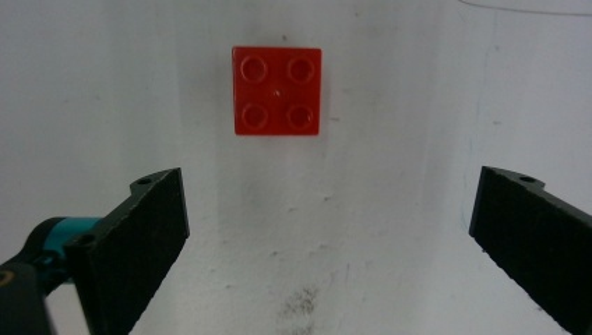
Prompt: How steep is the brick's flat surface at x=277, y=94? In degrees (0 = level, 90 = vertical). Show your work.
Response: Normal (right, down, forward): (0.11, 0.25, -0.96)
Up: (0.09, 0.25, -0.96)
Result: 1°

